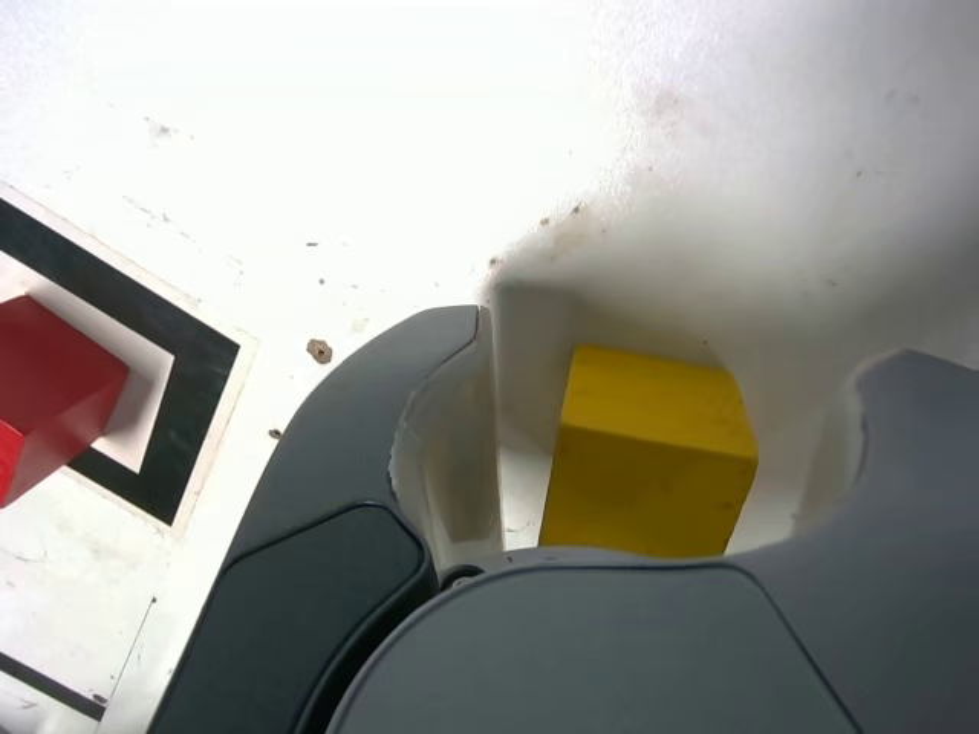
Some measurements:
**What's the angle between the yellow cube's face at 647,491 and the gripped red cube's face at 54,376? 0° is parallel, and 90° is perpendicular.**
84 deg

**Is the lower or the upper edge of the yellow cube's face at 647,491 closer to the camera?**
the upper edge

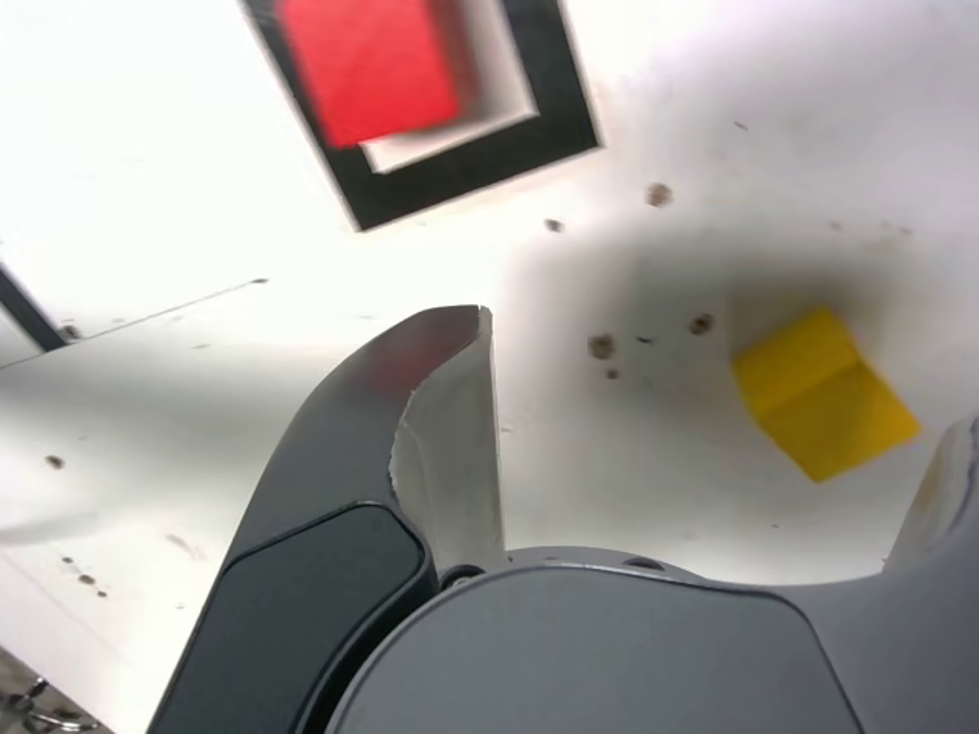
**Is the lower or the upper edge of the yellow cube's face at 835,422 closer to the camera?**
the upper edge

